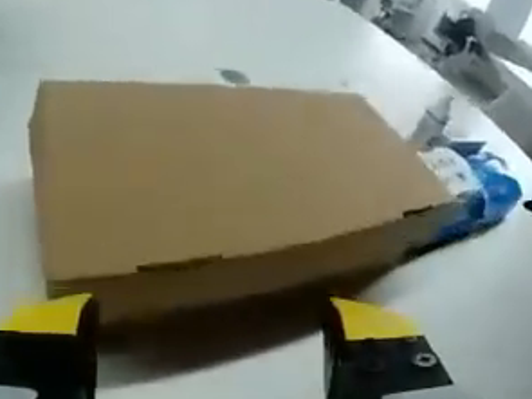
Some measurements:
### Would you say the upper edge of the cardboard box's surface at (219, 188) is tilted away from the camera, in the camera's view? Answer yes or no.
Yes.

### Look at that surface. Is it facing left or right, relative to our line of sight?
Right.

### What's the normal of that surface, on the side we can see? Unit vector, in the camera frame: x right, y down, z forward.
[0.32, -0.66, -0.68]

